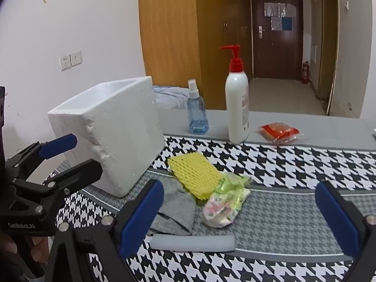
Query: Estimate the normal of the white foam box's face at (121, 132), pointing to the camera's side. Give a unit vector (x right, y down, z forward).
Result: (0.90, 0.08, -0.43)
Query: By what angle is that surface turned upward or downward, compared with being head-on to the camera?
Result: downward by 5 degrees
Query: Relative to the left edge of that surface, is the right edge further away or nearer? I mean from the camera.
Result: further away
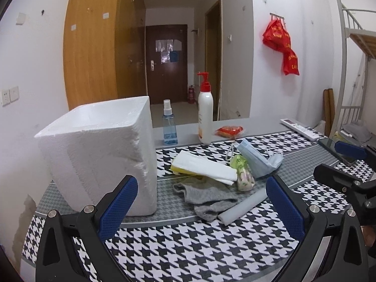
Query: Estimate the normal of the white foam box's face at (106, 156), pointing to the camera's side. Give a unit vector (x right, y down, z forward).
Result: (0.21, 0.44, -0.88)
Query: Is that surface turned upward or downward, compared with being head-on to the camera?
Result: downward
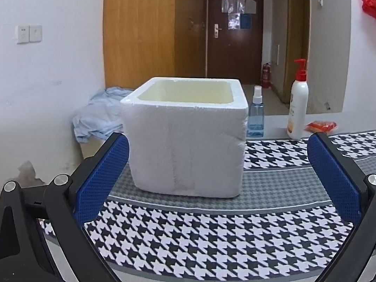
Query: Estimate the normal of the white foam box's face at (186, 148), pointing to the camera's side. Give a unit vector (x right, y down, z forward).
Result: (-0.12, 0.48, -0.87)
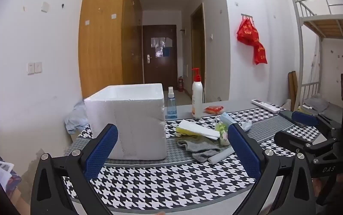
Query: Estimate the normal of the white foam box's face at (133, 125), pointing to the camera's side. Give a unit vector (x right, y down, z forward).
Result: (0.17, 0.33, -0.93)
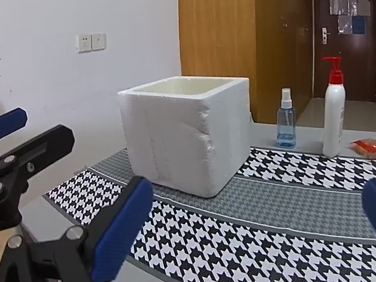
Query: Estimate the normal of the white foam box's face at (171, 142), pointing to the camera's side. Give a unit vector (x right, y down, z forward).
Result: (-0.52, 0.38, -0.76)
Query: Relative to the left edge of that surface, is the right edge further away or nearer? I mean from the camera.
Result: nearer
